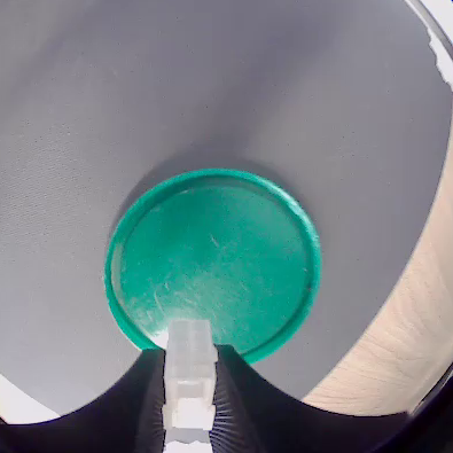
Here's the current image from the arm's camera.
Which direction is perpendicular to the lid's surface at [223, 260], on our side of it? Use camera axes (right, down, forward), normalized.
x=0.18, y=0.12, z=-0.98

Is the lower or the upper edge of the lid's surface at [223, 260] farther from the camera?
The lower edge.

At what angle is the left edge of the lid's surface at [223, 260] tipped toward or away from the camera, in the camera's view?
Toward the camera by 10 deg.

